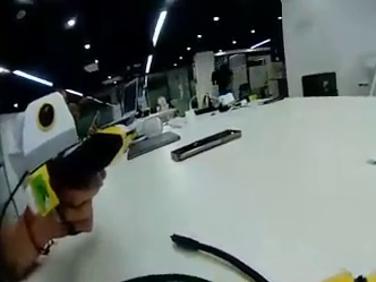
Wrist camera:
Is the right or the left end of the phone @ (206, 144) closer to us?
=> Left.
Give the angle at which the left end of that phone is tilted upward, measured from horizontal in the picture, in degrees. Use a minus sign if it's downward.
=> -23
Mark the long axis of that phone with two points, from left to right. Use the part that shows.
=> (171, 159) and (241, 130)
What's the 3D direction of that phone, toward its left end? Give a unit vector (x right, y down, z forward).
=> [-0.90, 0.32, -0.29]
